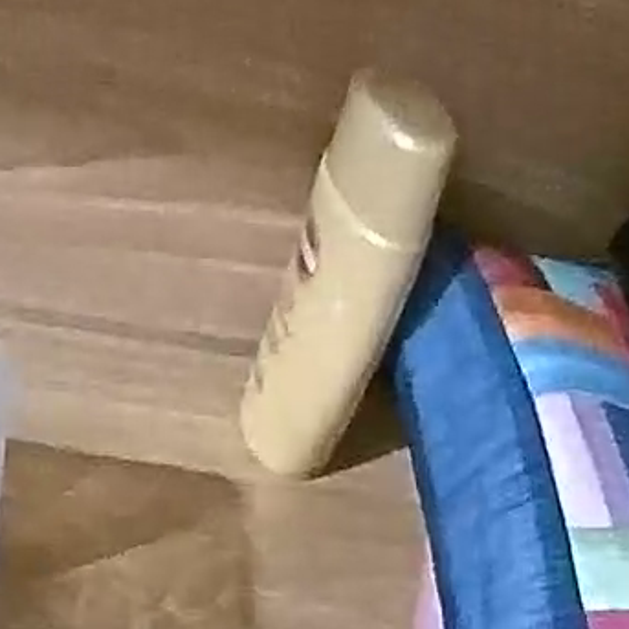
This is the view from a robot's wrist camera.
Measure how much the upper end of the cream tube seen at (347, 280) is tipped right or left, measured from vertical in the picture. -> 20 degrees right
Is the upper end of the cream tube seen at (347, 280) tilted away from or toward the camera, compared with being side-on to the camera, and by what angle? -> 32 degrees toward the camera
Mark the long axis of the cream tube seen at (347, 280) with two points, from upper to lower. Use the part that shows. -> (413, 82) and (269, 474)
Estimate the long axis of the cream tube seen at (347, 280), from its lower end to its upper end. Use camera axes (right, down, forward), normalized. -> x=0.31, y=-0.78, z=-0.55
